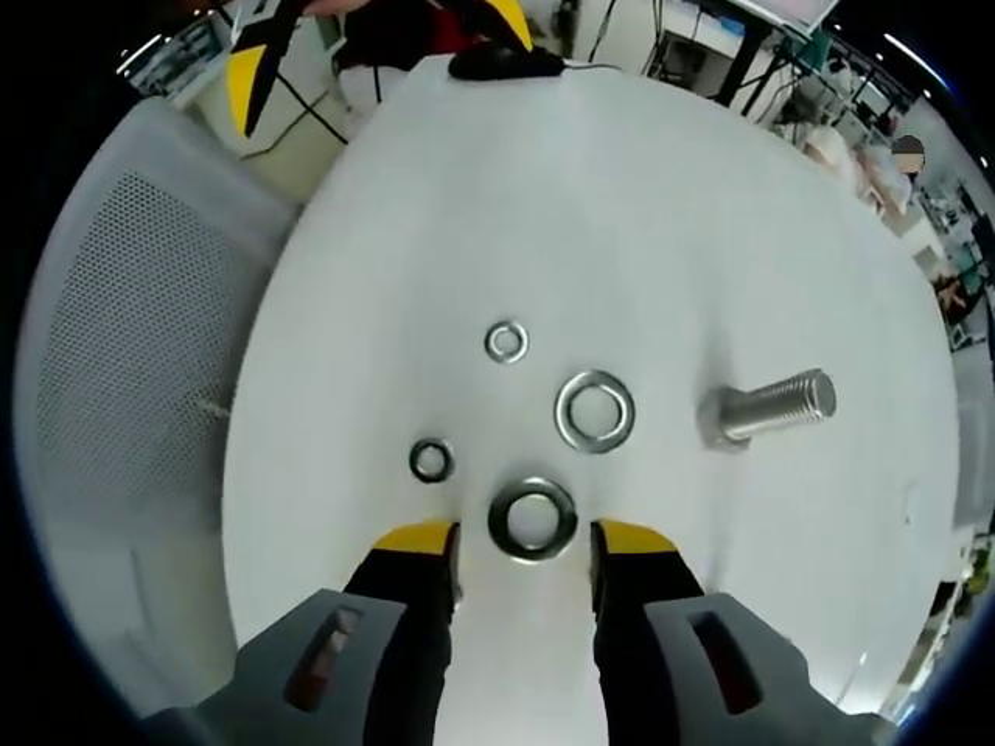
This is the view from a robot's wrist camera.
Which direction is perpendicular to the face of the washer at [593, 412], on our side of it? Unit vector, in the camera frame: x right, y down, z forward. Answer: [0.00, -0.26, -0.96]
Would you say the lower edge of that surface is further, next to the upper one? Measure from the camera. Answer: No
